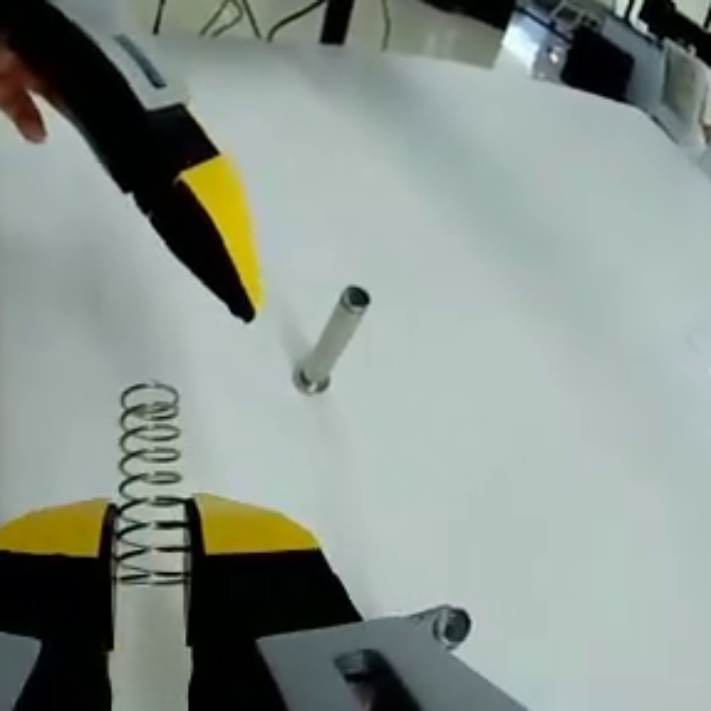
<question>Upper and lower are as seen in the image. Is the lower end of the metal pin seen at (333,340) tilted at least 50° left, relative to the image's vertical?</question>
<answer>No</answer>
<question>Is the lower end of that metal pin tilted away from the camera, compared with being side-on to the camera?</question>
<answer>Yes</answer>
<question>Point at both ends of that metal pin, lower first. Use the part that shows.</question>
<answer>(302,392) and (362,288)</answer>
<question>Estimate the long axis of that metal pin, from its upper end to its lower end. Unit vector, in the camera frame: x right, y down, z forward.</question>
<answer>x=-0.37, y=0.56, z=0.74</answer>
